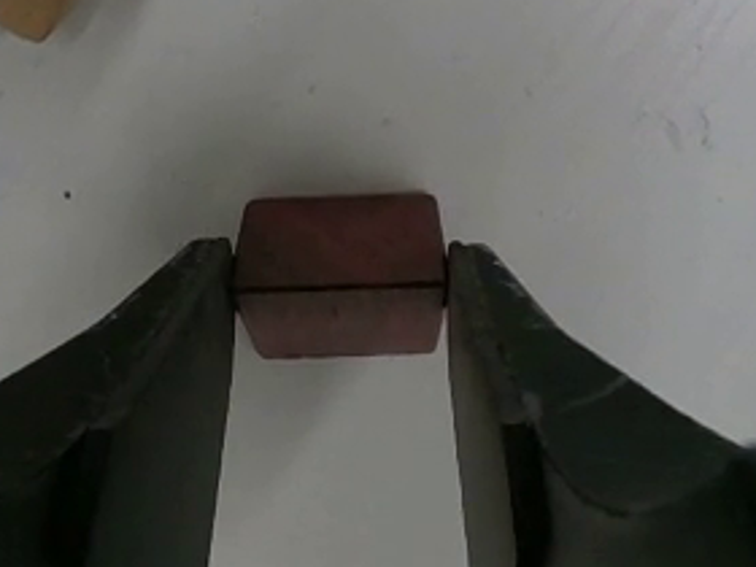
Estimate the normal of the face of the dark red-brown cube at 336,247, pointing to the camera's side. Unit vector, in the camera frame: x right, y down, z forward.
x=-0.02, y=-0.68, z=-0.73
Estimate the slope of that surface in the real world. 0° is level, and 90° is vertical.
72°
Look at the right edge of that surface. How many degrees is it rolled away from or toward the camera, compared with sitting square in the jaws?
toward the camera by 1°
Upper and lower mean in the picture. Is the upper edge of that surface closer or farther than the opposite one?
farther
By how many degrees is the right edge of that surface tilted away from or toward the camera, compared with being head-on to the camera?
toward the camera by 4°
